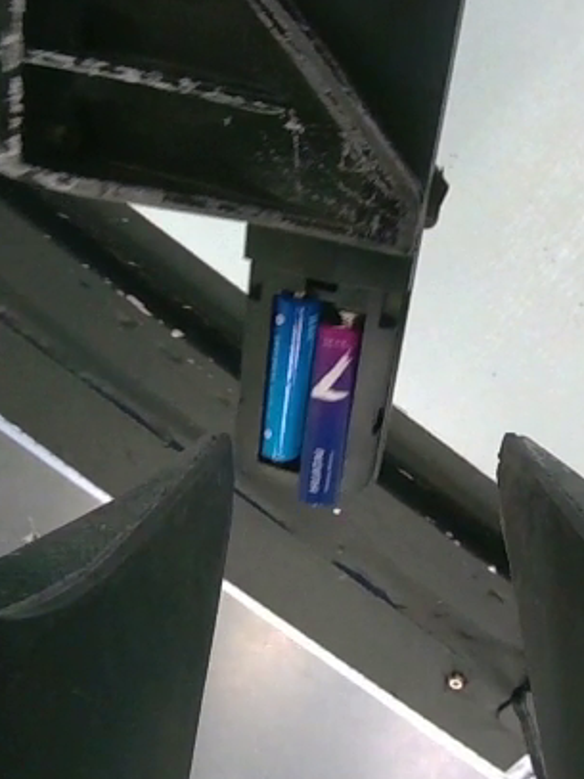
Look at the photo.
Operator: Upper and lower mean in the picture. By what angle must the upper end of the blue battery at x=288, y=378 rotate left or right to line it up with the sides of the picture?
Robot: turn it left by 7°
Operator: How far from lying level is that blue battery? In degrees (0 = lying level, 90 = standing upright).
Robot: 7°
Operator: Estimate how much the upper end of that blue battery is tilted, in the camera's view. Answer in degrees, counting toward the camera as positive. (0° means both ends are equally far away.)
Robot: 20
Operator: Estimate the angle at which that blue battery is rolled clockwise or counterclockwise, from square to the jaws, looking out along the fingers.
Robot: clockwise by 10°
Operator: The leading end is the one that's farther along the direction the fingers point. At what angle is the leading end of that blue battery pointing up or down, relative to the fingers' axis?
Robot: up by 57°
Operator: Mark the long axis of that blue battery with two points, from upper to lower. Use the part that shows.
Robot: x=298, y=294 and x=279, y=462
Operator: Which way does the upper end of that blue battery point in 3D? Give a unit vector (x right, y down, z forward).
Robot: [0.11, -0.93, -0.36]
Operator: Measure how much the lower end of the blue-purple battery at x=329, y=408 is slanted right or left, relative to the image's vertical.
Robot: left by 8°
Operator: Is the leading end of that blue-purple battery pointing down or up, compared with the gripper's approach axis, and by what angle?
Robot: up by 52°
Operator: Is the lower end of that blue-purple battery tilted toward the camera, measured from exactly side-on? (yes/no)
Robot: no
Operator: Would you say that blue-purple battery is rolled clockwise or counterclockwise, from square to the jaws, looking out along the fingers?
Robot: clockwise
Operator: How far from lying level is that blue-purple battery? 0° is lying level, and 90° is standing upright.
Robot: 12°
